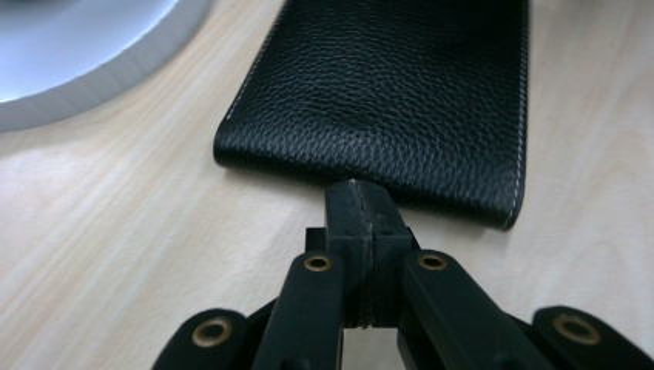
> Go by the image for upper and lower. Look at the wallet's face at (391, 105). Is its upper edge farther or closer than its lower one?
Farther.
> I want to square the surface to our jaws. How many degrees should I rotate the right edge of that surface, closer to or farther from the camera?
Turn it 3° farther from the camera.
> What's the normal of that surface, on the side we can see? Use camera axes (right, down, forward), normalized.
(-0.05, -0.43, -0.90)
